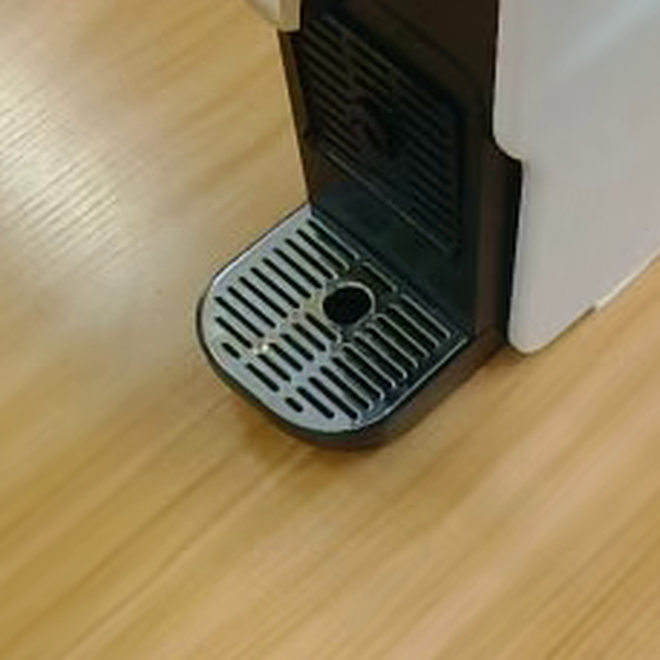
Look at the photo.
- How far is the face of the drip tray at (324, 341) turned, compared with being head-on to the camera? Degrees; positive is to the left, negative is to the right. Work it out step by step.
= Normal (right, down, forward): x=-0.07, y=-0.59, z=-0.81
Result: 5
